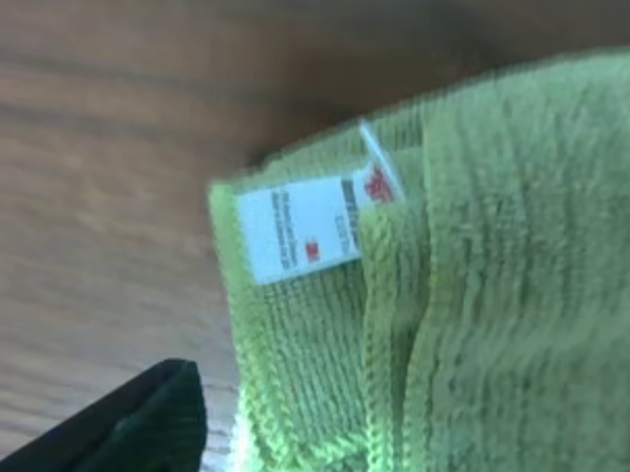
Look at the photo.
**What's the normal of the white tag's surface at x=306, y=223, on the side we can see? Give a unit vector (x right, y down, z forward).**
(-0.24, 0.01, -0.97)

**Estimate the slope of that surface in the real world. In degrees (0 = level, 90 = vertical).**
9°

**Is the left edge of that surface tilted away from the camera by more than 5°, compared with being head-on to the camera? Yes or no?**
Yes

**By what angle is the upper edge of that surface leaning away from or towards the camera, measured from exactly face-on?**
0°

